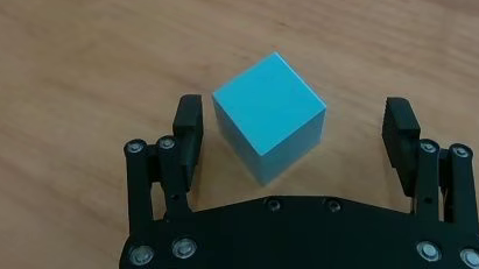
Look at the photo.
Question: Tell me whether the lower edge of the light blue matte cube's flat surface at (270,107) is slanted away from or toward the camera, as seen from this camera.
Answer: toward the camera

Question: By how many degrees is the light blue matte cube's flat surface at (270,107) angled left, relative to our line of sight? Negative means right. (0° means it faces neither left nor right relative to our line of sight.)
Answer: 1

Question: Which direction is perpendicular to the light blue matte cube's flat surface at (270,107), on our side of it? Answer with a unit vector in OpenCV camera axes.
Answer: [-0.07, -0.39, -0.92]

